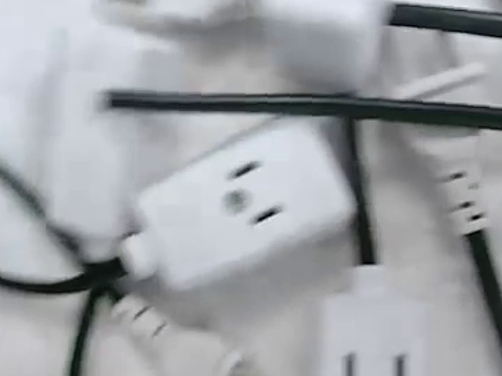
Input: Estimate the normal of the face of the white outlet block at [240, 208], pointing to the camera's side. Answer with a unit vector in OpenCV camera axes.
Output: [-0.02, -0.06, -1.00]
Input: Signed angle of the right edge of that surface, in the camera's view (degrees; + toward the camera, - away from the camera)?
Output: 2
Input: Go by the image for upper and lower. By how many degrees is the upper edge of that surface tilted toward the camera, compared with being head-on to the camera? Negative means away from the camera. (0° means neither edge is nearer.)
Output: -1
